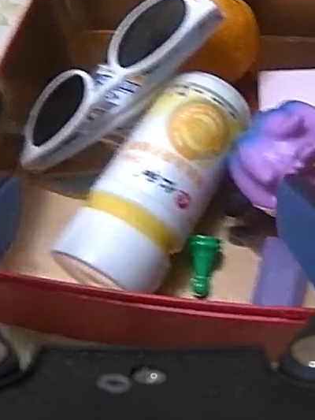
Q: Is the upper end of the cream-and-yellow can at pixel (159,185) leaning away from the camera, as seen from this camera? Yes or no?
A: Yes.
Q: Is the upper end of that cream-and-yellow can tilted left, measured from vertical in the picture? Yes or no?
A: No.
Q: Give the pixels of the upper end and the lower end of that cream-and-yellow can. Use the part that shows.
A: (221,79) and (95,291)
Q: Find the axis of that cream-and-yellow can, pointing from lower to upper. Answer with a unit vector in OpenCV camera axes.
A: [0.47, -0.81, 0.35]
